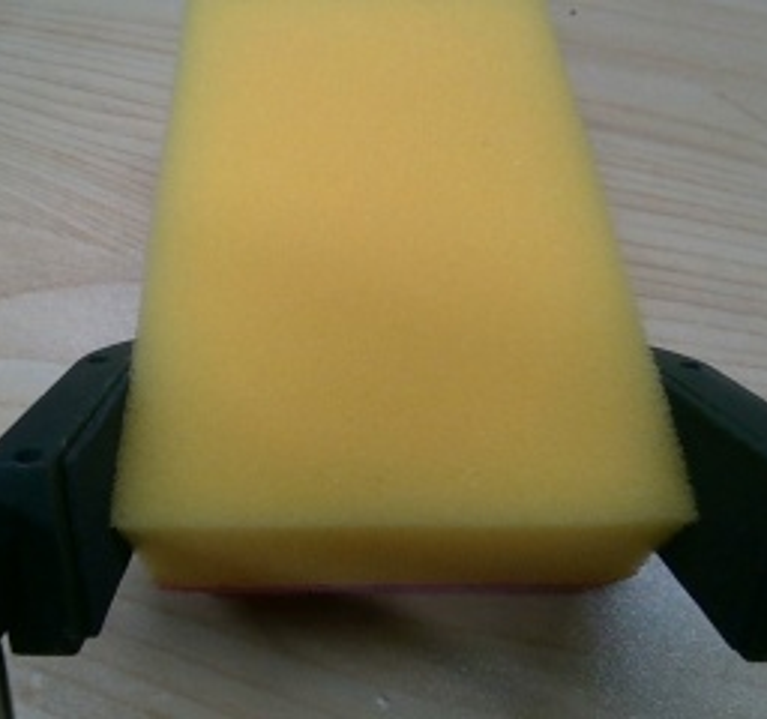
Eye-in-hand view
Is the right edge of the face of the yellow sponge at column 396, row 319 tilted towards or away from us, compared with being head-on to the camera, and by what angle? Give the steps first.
Normal (right, down, forward): (0.09, -0.46, -0.89)
Result: 7° away from us
